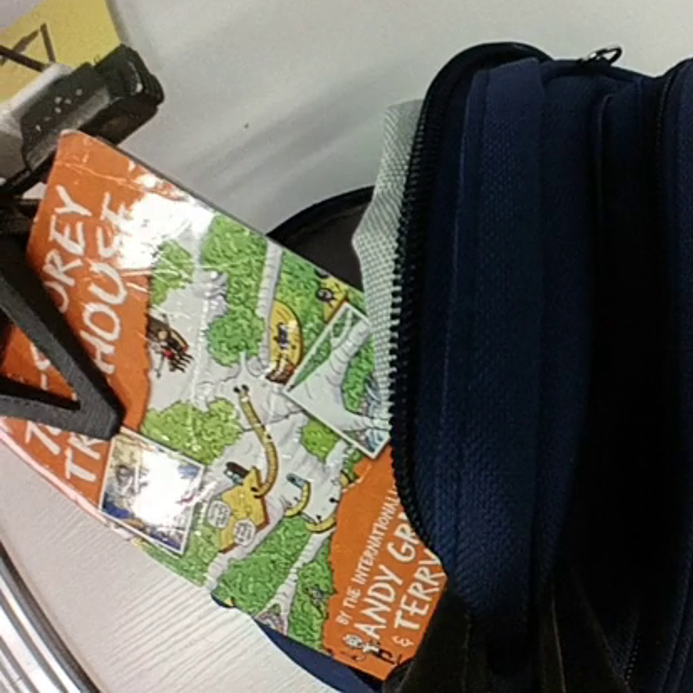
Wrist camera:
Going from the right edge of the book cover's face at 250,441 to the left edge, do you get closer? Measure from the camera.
No
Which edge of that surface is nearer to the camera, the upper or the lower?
Upper
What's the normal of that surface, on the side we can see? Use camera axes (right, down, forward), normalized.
x=-0.13, y=0.16, z=-0.98
